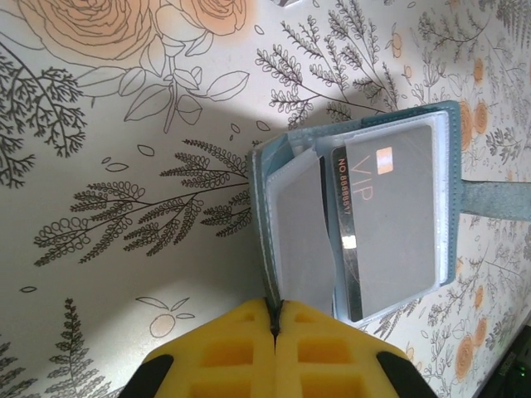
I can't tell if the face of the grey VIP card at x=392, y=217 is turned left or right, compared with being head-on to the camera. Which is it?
right
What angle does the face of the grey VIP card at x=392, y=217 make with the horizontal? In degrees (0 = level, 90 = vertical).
18 degrees
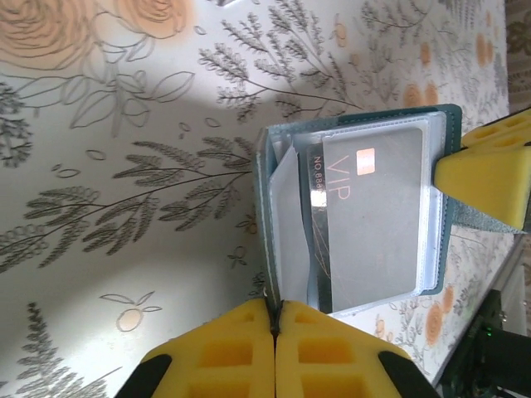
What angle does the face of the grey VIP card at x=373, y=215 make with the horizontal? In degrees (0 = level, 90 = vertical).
29 degrees
